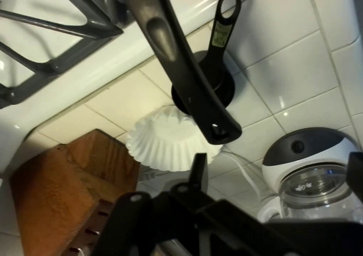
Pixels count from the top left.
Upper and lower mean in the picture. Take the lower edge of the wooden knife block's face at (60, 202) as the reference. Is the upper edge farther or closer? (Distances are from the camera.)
Farther
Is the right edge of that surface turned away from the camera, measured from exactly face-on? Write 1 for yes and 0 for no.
0
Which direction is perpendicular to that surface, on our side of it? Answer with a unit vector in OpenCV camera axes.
(-0.60, -0.45, -0.66)
